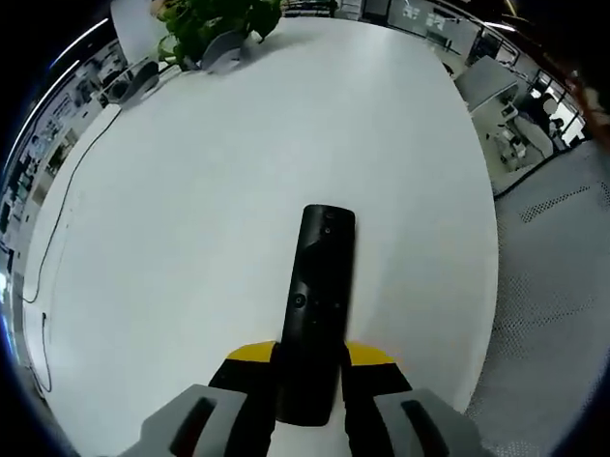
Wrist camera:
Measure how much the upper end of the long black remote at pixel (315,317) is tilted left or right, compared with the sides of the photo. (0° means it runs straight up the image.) 7° right
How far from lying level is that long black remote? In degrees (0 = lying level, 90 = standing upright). 1°
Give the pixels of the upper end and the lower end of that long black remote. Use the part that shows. (328,205) and (300,425)
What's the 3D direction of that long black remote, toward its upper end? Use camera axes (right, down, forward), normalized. [0.14, -0.92, 0.38]
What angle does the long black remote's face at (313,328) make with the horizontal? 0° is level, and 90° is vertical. 2°
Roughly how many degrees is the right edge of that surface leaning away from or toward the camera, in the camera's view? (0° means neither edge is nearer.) 2° away from the camera
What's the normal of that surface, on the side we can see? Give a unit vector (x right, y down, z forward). [0.00, -0.38, -0.92]
